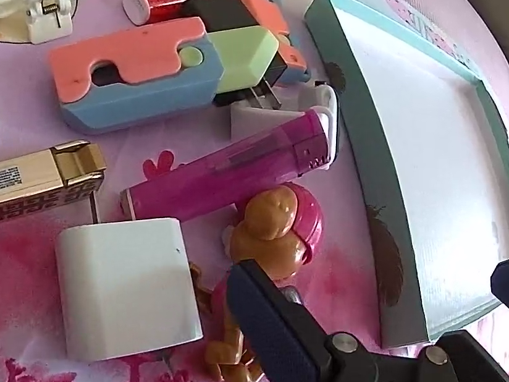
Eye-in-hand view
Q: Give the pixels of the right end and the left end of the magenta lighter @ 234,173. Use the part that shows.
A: 341,127 and 124,214
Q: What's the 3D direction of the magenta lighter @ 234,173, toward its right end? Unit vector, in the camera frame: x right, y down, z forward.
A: (0.93, -0.35, 0.08)
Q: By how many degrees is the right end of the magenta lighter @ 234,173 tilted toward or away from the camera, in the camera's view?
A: Away from the camera by 3 degrees.
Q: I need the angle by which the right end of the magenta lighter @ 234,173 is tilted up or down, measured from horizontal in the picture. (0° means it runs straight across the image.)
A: Up by 22 degrees.
